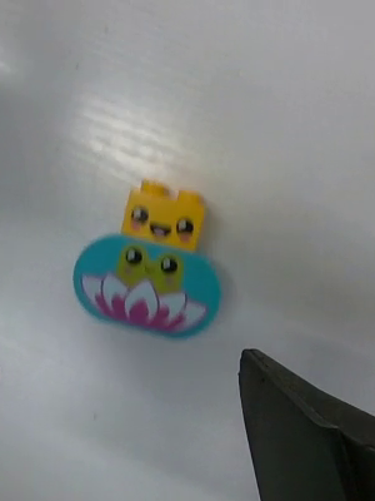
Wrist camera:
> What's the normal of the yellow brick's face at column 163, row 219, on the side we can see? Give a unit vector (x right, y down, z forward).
[-0.02, 0.08, -1.00]
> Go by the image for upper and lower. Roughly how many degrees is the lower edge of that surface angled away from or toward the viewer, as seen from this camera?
1 deg away
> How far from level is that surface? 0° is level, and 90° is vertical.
2 deg
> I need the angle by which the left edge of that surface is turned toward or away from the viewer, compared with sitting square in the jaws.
6 deg away
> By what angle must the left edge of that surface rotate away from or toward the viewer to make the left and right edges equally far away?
turn it 4 deg toward the viewer
